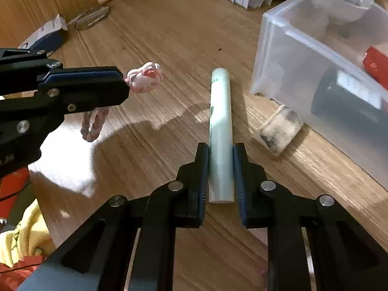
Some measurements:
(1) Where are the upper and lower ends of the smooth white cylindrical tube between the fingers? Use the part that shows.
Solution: column 219, row 68 and column 222, row 202
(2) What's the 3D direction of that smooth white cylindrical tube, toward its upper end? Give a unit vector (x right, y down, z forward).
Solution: x=0.05, y=-0.92, z=0.39
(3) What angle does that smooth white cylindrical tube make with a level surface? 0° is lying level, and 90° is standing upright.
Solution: 3°
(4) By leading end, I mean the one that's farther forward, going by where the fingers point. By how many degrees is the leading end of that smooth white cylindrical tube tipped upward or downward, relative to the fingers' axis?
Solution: 39° upward
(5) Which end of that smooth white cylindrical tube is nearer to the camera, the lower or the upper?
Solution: the lower end
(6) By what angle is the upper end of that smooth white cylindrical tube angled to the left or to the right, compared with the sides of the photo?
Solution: 1° to the left
